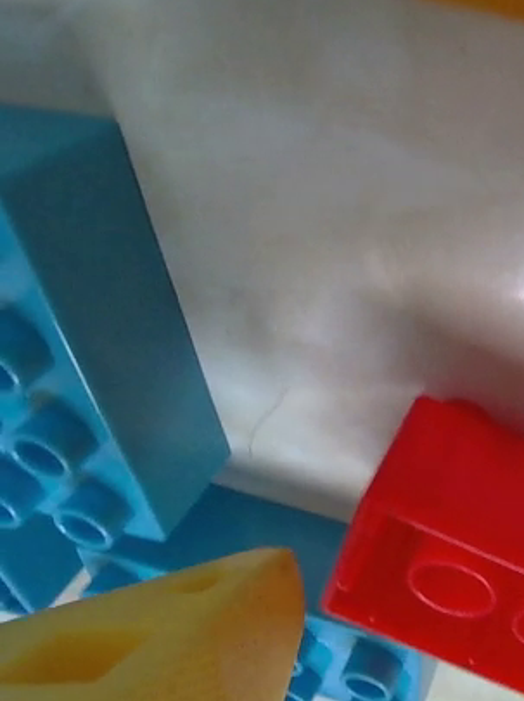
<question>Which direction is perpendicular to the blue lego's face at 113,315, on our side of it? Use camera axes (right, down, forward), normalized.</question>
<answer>(0.83, 0.18, -0.53)</answer>
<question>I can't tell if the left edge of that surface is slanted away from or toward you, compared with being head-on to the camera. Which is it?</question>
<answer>Toward me.</answer>
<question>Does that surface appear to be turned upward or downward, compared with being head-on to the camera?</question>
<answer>Downward.</answer>
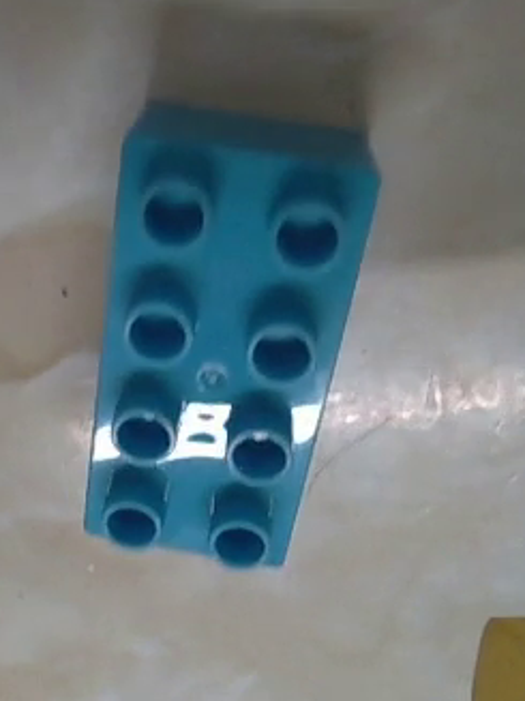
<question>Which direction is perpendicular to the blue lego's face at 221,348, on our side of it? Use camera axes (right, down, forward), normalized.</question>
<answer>(-0.02, 0.47, -0.88)</answer>
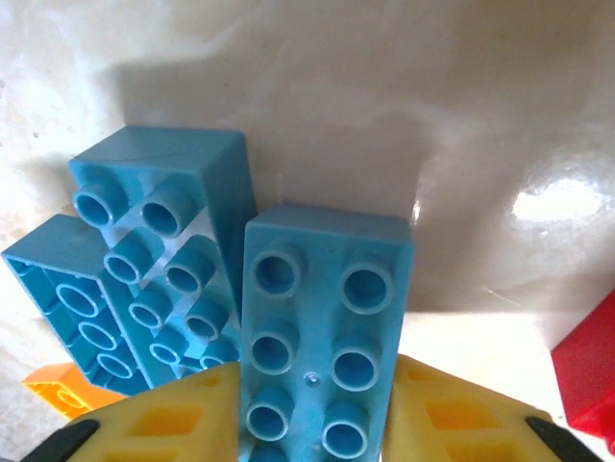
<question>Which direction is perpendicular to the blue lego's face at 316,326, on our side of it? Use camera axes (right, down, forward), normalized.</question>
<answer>(-0.22, 0.28, -0.94)</answer>
